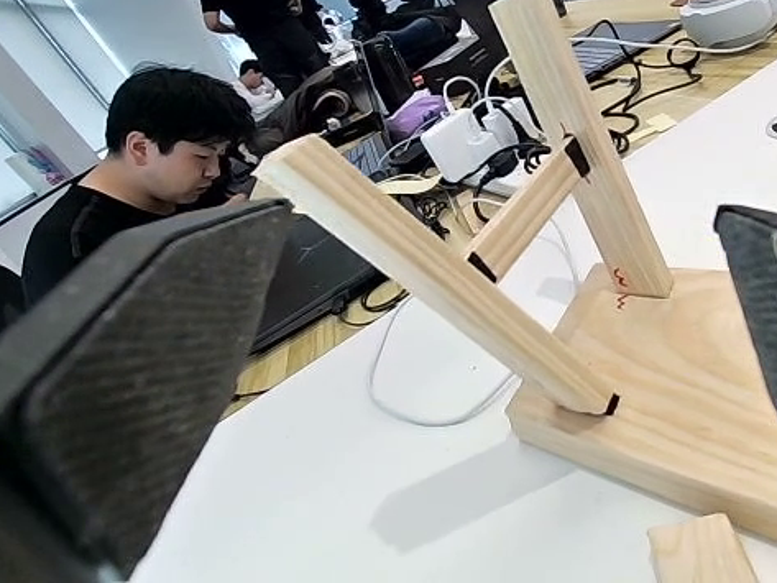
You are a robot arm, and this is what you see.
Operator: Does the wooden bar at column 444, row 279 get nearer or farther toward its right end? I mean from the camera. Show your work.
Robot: Ends: right column 608, row 414; left column 280, row 144
Axis, left to right (right, down, forward): [0.71, 0.54, 0.45]
Result: farther
